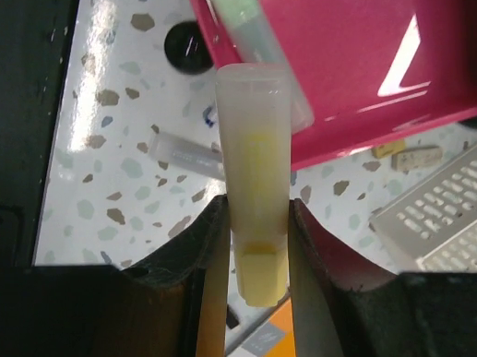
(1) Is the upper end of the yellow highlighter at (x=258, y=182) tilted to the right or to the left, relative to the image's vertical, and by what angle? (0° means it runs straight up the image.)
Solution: 2 deg left
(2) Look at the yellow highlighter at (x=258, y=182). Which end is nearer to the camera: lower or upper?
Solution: upper
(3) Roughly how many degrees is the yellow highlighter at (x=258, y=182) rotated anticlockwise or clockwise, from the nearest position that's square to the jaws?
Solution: 2 deg anticlockwise
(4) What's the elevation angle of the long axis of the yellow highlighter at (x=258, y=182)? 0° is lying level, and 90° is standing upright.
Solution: 13 deg
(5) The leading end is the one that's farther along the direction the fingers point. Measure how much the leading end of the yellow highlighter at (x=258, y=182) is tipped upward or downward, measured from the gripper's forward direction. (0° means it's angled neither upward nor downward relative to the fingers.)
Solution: 70 deg up
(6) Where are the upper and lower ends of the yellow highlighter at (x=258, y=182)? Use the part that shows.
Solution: (x=253, y=63) and (x=263, y=306)
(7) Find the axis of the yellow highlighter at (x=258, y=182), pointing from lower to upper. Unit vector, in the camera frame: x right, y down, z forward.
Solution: [-0.06, -0.84, -0.55]
